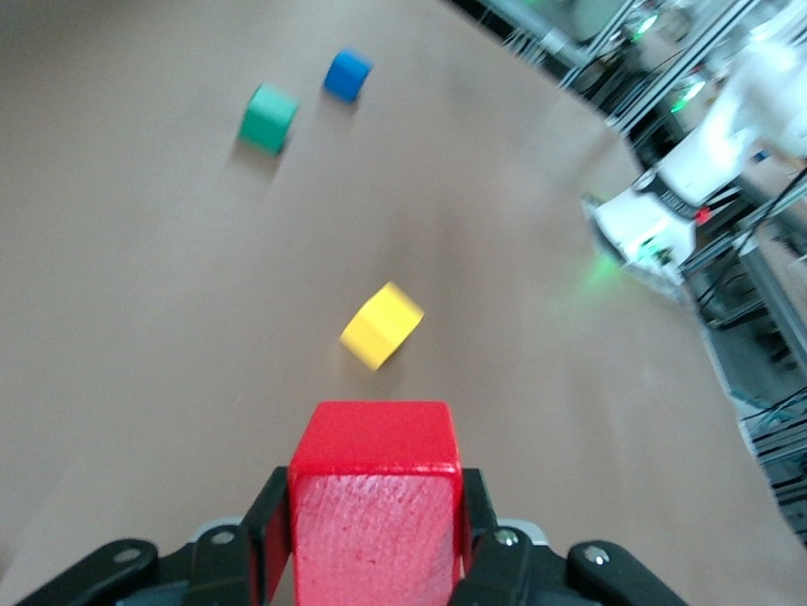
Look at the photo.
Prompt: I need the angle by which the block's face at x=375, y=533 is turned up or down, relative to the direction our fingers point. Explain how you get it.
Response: Normal (right, down, forward): x=0.02, y=0.05, z=-1.00
Fingers: x=0.01, y=-0.08, z=1.00
Result: 2° up

